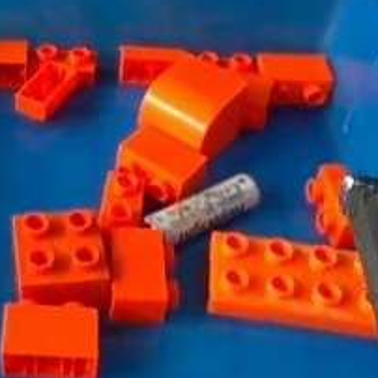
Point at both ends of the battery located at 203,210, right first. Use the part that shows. 257,186 and 150,234
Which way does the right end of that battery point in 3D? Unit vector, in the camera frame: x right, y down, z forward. x=0.80, y=-0.36, z=0.49
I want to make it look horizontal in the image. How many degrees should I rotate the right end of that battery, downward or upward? turn it downward by 24 degrees
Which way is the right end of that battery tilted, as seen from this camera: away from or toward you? away from me
